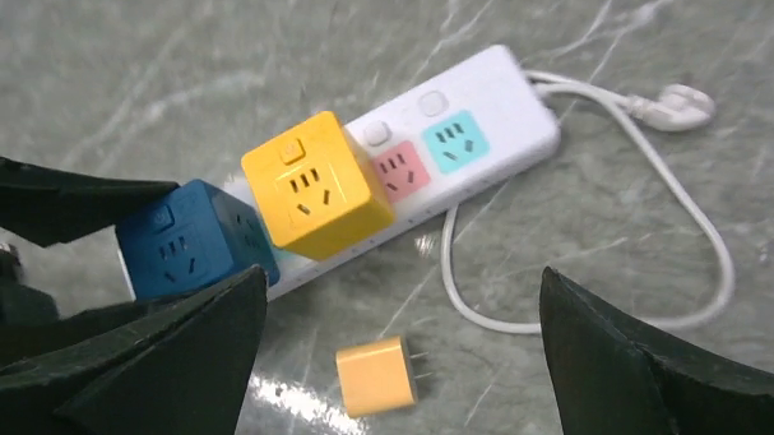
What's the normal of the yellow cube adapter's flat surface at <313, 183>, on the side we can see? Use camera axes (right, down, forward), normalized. (-0.22, -0.18, -0.96)
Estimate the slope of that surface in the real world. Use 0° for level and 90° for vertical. 3 degrees
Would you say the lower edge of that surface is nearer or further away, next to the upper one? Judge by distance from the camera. nearer
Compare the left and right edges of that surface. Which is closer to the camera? the right edge
